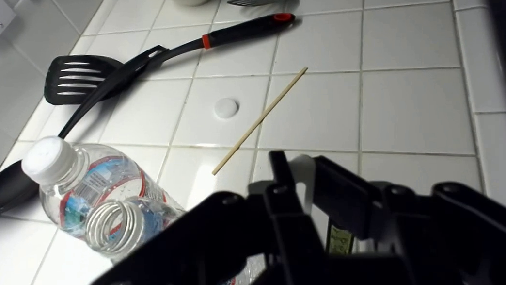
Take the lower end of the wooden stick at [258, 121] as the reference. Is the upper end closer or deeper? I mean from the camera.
deeper
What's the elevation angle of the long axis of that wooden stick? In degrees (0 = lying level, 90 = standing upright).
0 degrees
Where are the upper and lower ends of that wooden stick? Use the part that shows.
[306, 66] and [212, 174]
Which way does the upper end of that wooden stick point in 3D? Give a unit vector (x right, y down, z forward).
[0.62, -0.73, 0.29]
